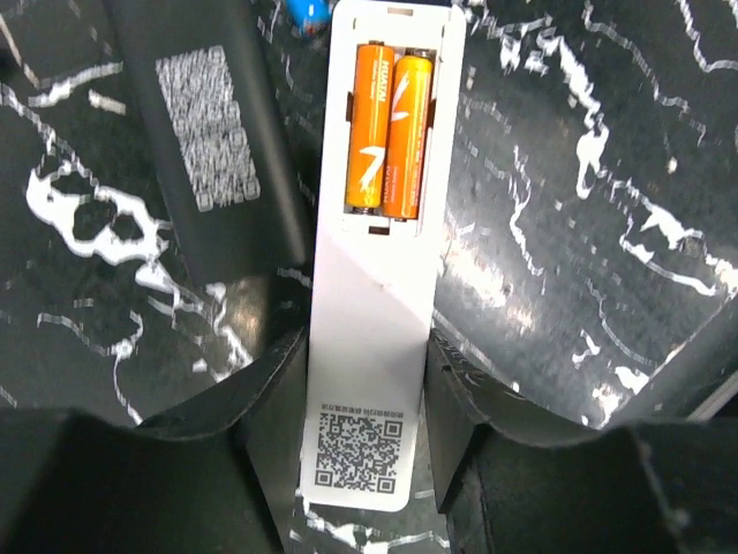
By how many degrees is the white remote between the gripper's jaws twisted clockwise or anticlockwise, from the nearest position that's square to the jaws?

7 degrees clockwise

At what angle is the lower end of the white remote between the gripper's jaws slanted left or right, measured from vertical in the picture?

6 degrees left

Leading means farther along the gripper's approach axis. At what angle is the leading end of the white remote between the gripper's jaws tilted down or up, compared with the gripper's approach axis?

49 degrees up

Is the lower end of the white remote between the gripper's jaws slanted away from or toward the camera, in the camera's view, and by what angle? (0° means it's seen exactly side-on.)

8 degrees away from the camera

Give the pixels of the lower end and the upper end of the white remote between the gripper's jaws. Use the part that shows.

column 353, row 508 and column 407, row 2

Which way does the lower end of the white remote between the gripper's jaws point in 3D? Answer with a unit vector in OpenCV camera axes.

(-0.10, 0.99, 0.14)

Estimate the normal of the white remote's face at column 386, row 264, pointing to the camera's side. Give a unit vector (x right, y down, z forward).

(-0.02, 0.13, -0.99)

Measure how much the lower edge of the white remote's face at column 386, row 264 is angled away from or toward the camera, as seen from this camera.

6 degrees away from the camera

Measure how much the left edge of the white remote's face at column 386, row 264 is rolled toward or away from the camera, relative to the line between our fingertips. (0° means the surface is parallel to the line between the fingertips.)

1 degree away from the camera

